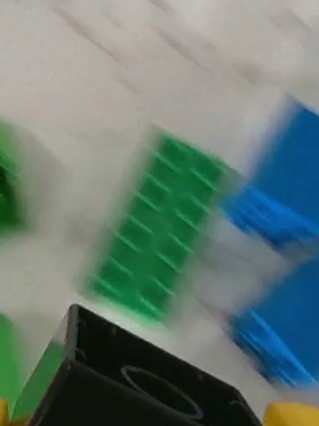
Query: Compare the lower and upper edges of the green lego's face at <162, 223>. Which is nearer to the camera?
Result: lower
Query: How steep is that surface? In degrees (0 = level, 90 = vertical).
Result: 4 deg
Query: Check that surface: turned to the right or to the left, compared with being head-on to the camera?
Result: right
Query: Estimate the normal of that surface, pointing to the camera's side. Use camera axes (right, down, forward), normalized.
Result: [0.27, -0.20, -0.94]
